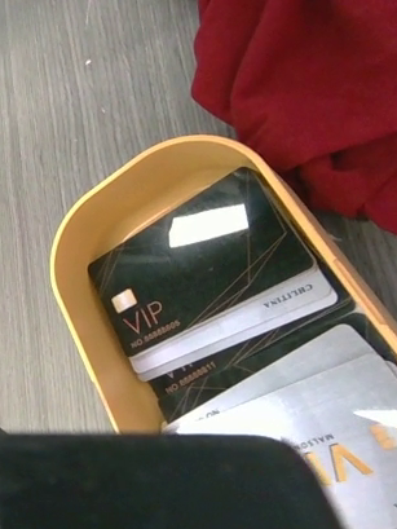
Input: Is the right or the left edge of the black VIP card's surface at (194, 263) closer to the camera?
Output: The right edge
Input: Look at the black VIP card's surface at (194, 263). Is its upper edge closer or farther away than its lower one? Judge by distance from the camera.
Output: Farther away
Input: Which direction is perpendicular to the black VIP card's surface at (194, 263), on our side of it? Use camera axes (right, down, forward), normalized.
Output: (-0.37, -0.19, -0.91)
